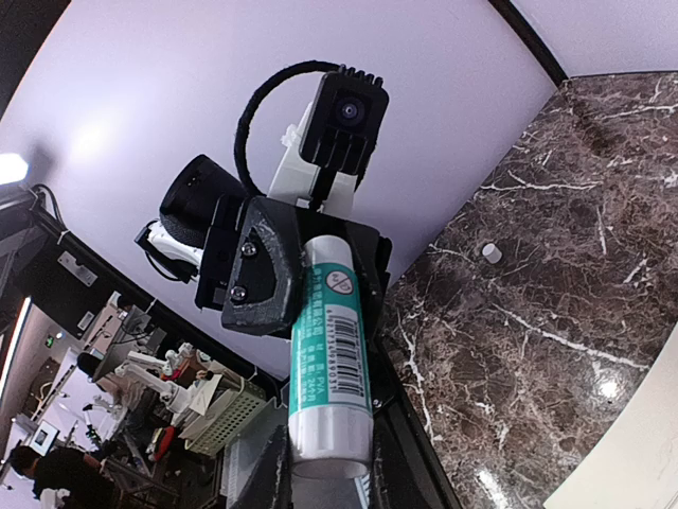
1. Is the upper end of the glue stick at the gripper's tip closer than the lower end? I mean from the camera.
No.
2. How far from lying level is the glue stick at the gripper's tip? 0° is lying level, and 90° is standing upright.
10 degrees.
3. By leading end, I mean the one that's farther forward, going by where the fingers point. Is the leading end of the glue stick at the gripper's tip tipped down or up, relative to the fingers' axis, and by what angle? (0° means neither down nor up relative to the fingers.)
17 degrees up.
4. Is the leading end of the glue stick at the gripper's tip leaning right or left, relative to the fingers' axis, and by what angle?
1 degree right.
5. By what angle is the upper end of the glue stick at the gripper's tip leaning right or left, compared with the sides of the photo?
1 degree right.
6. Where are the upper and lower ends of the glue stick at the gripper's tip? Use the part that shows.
[330, 235] and [327, 477]
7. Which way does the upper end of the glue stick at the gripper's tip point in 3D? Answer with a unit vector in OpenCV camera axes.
[-0.01, -0.68, 0.74]
